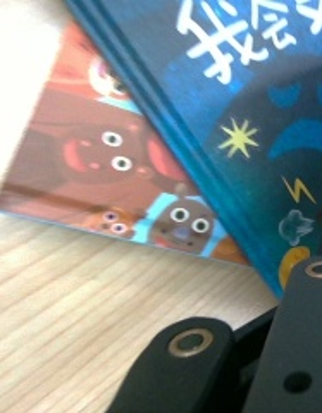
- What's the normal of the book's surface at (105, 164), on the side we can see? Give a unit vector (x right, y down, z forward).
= x=0.06, y=0.04, z=-1.00
